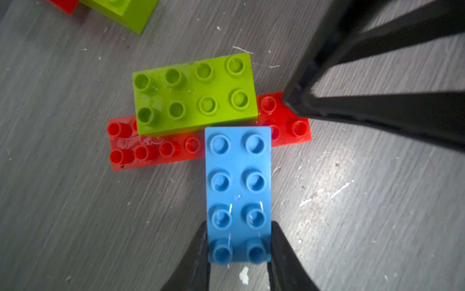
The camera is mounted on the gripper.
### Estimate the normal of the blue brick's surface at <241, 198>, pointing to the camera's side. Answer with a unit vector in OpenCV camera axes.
(-0.01, 0.03, -1.00)

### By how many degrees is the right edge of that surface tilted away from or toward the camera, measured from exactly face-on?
3° away.

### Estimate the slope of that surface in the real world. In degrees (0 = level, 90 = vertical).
5°.

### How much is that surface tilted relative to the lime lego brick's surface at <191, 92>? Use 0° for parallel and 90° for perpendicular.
4°.

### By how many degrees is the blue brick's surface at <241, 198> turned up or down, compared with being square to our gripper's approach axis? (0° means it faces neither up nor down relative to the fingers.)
27° up.

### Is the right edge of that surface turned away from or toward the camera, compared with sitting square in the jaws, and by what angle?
1° away.

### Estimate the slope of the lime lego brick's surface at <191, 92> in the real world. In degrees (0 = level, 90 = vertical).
2°.

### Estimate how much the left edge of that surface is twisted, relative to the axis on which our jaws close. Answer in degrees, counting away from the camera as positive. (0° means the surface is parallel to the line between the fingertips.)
2

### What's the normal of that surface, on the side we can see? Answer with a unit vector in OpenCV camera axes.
(-0.07, 0.00, -1.00)

